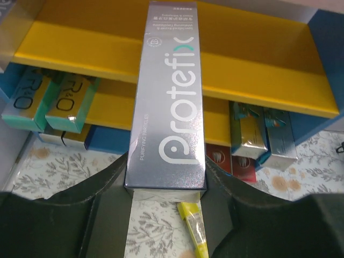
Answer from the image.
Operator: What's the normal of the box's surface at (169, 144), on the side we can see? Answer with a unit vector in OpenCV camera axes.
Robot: (0.03, -0.43, -0.90)
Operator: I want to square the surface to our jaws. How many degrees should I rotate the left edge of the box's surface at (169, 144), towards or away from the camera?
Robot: Turn it away from the camera by 1°
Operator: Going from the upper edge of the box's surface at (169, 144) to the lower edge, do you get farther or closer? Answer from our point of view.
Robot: Closer
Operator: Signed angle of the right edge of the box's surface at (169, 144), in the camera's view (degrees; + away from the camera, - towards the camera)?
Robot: 1
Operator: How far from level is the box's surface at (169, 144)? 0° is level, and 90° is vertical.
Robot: 7°
